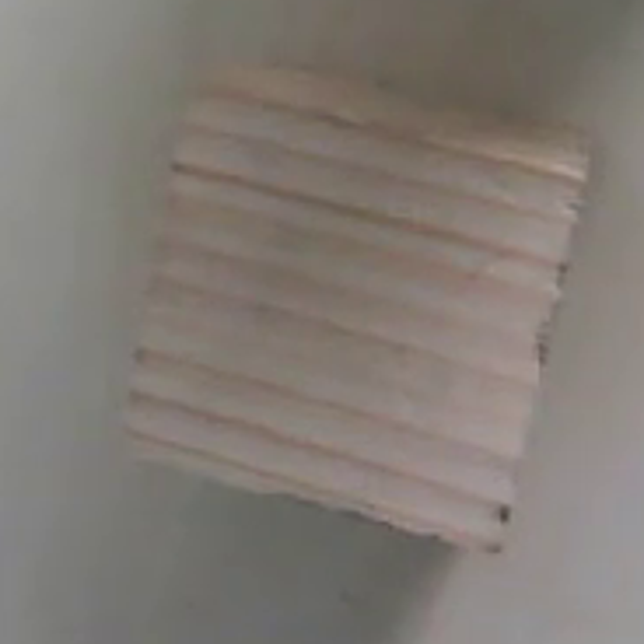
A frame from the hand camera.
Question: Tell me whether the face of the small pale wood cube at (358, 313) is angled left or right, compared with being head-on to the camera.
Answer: left

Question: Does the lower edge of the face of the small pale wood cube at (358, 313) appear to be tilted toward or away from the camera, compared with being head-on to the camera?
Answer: away from the camera

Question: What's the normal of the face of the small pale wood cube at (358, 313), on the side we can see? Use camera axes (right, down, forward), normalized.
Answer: x=-0.17, y=0.18, z=-0.97

